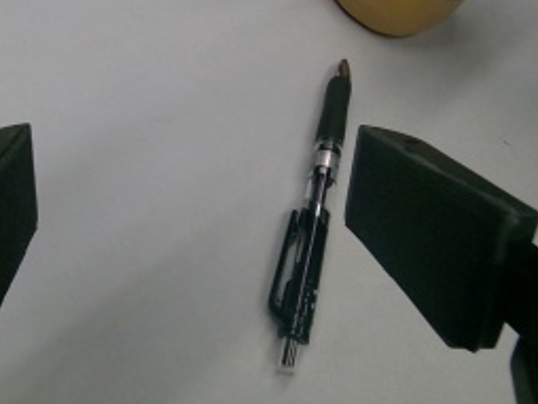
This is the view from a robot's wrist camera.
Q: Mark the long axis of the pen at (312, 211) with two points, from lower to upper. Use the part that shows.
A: (276, 366) and (346, 60)
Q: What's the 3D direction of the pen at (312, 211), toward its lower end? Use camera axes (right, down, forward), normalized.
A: x=-0.25, y=0.84, z=-0.48
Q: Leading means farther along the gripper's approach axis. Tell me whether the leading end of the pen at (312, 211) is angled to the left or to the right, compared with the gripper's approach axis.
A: right
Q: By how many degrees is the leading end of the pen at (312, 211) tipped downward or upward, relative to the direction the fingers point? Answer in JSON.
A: {"direction": "up", "degrees": 39}
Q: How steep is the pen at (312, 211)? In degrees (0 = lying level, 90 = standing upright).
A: 2 degrees
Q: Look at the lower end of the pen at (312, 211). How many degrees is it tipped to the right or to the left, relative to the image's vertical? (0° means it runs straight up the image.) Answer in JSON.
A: {"direction": "left", "degrees": 13}
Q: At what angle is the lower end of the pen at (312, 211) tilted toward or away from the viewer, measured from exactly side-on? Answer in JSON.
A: {"direction": "toward", "degrees": 32}
